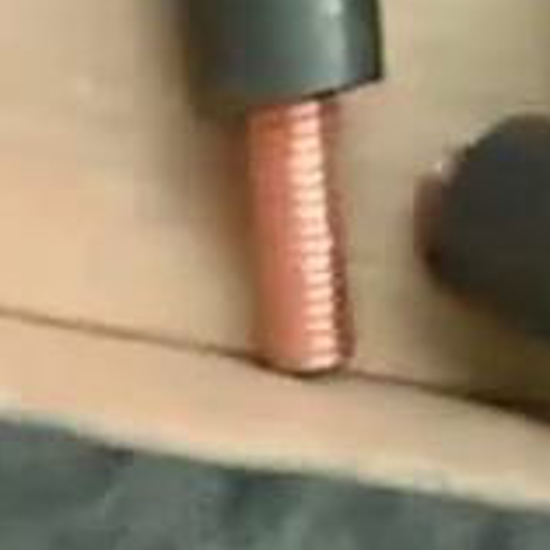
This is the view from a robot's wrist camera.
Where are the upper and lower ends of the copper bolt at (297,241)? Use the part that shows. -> (280,104) and (313,374)
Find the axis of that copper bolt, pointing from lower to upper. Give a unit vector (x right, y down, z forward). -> (-0.15, -0.97, -0.19)
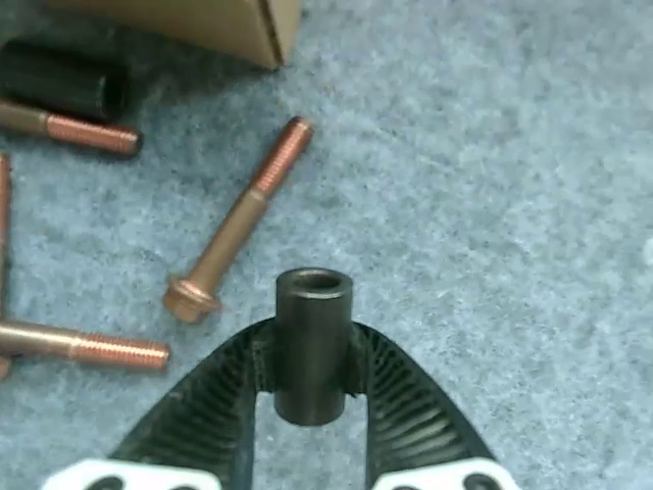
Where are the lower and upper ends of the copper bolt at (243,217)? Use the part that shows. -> (178,318) and (306,120)
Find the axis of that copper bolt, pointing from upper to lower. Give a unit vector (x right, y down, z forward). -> (-0.53, 0.85, -0.06)
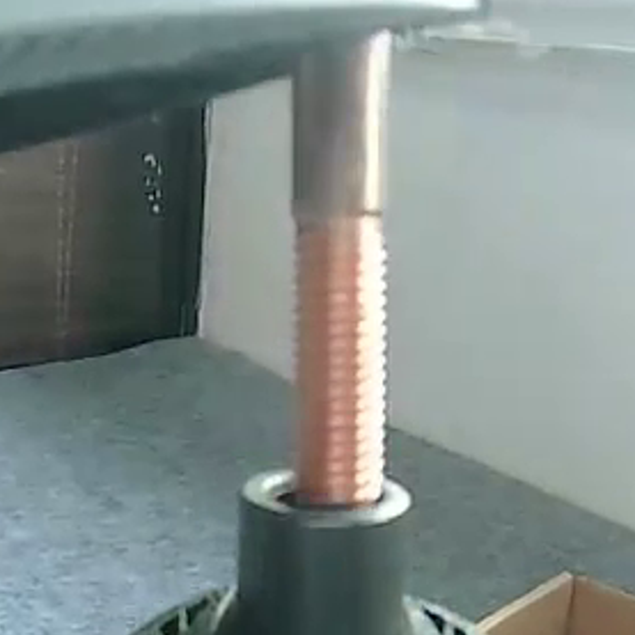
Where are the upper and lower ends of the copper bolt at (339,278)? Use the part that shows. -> (339,34) and (339,505)
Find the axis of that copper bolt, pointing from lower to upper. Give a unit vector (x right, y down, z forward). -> (0.00, -0.99, -0.15)
